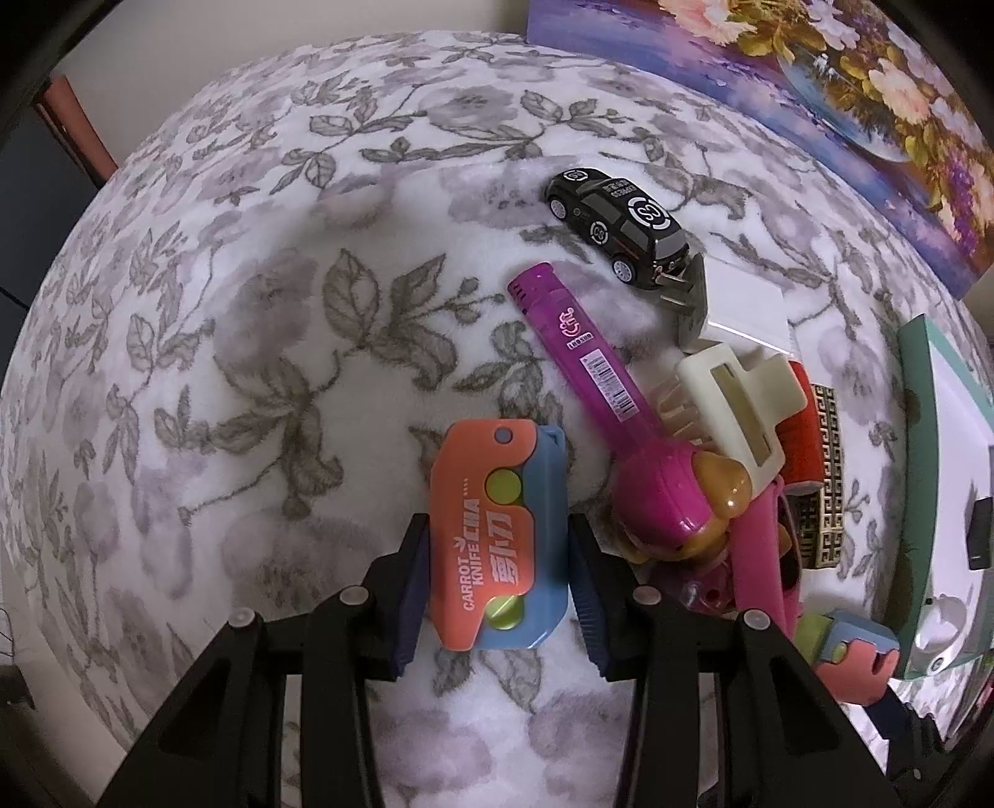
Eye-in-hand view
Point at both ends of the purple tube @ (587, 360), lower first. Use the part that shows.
(646, 451) and (522, 272)
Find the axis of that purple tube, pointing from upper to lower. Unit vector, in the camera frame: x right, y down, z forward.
x=0.51, y=0.82, z=-0.24
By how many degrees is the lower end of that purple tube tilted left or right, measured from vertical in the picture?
Right by 35 deg
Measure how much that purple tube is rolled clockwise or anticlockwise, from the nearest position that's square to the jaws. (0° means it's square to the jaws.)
Anticlockwise by 34 deg
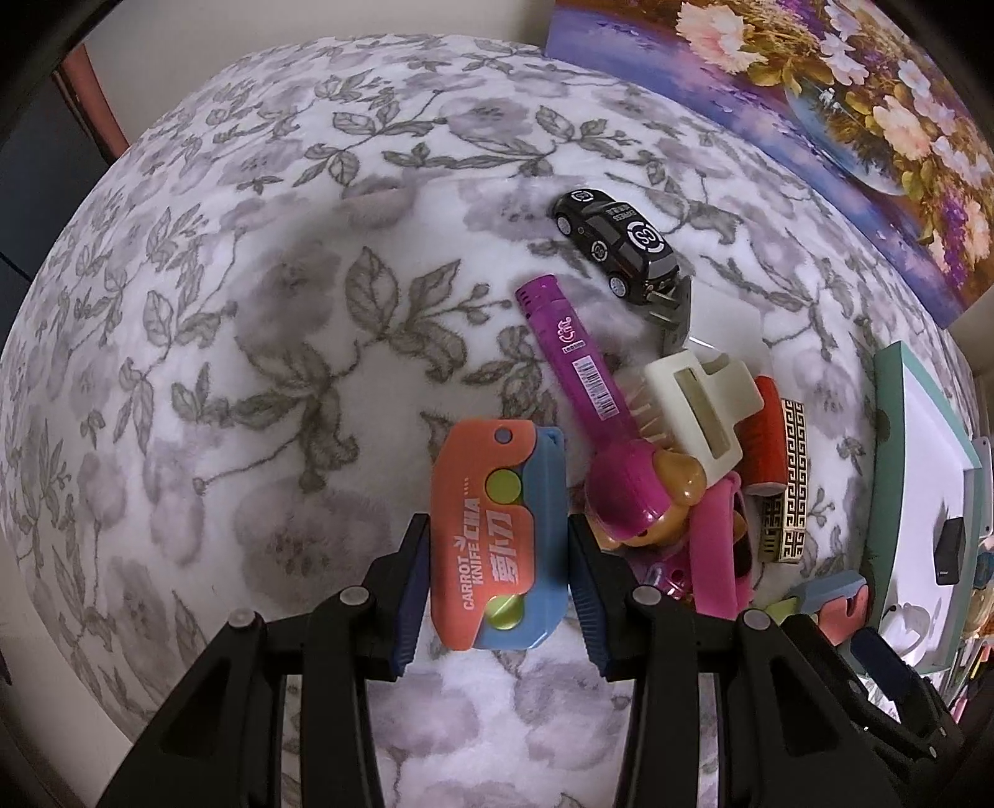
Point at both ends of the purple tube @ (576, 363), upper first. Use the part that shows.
(531, 281) and (618, 447)
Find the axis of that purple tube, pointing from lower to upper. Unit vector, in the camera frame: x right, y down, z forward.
x=-0.42, y=-0.89, z=0.18
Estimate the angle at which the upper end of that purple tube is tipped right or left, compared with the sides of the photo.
Left by 28 deg
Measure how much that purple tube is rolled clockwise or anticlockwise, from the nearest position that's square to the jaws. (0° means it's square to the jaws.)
Anticlockwise by 27 deg
